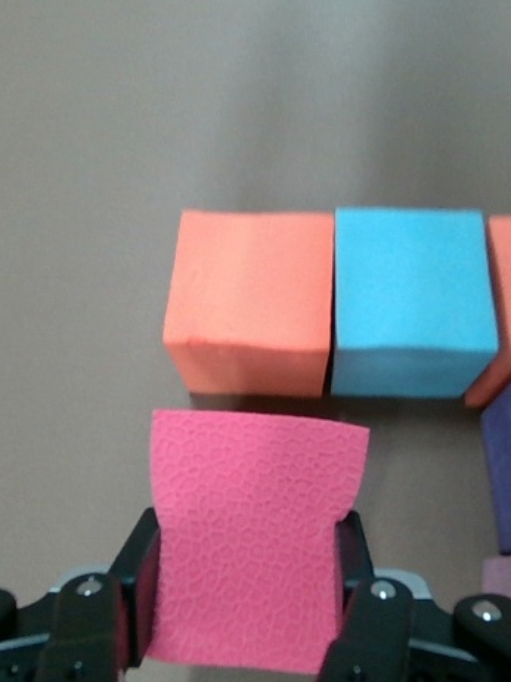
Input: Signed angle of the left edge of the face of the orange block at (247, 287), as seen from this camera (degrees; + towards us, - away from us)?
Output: -5
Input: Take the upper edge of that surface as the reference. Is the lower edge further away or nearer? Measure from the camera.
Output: nearer
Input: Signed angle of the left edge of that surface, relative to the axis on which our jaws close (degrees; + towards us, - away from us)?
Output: 0
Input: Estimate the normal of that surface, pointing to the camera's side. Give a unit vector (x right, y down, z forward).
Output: (-0.06, -0.40, -0.92)
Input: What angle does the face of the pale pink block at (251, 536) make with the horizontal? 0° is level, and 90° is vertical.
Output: 4°
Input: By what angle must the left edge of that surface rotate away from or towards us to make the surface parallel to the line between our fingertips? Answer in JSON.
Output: {"turn": "away", "degrees": 2}
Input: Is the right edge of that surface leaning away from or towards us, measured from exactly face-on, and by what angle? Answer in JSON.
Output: {"direction": "towards", "degrees": 2}
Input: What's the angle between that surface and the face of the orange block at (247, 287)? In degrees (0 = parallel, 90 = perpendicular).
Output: 3°
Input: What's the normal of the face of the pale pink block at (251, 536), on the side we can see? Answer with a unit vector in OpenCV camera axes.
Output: (-0.02, -0.36, -0.93)
